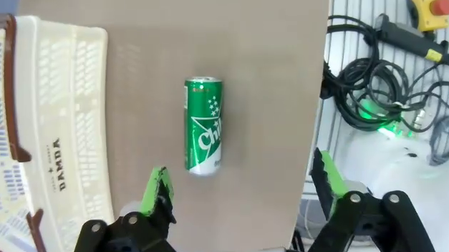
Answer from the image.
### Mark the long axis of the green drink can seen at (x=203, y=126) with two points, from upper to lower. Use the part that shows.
(x=203, y=76) and (x=204, y=175)

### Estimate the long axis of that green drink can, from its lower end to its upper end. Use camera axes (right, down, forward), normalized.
[0.00, -0.97, -0.25]

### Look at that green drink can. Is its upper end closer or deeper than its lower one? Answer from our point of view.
Closer

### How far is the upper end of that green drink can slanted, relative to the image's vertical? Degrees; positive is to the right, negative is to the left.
-1

